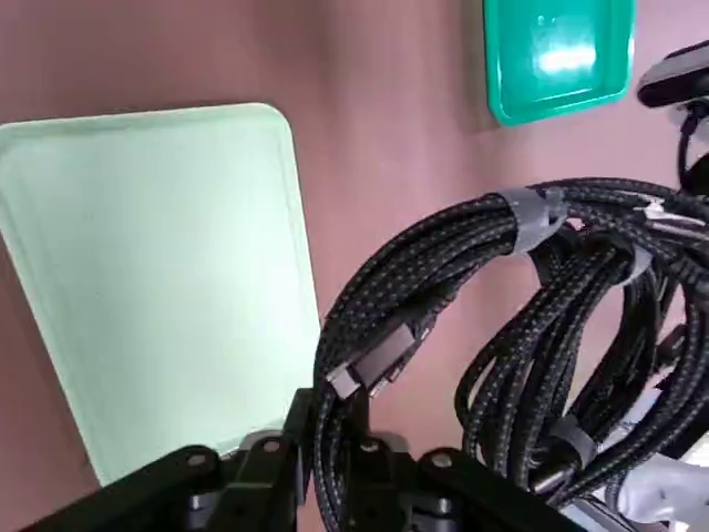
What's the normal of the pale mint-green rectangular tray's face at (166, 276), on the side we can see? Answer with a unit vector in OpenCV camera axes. [0.50, 0.22, -0.84]
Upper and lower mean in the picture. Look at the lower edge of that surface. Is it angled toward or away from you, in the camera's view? Away
